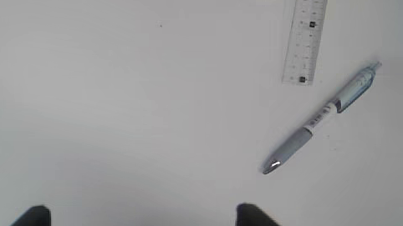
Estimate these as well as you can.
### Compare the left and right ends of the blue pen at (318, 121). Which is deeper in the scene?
the right end

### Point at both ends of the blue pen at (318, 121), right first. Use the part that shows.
(381, 64) and (262, 171)

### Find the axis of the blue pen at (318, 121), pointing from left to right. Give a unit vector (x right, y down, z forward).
[0.73, -0.65, 0.21]

